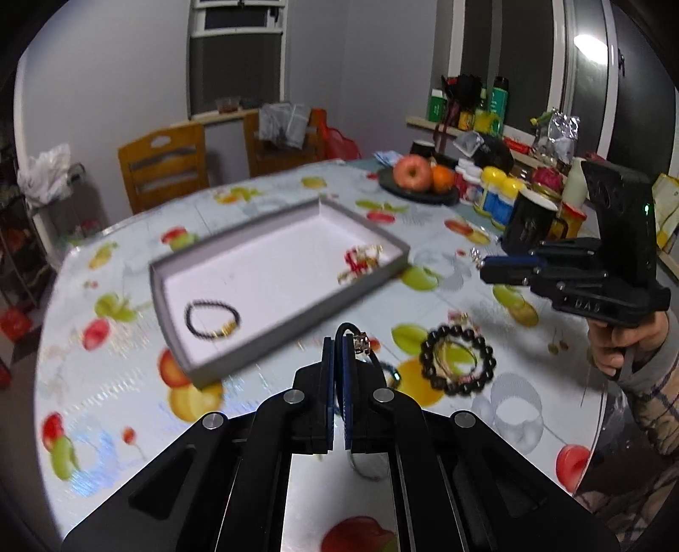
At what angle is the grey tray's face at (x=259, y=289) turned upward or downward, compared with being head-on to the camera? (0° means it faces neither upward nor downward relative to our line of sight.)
Upward by 48°
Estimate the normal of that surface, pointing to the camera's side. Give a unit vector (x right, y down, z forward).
[0.06, -0.77, -0.64]
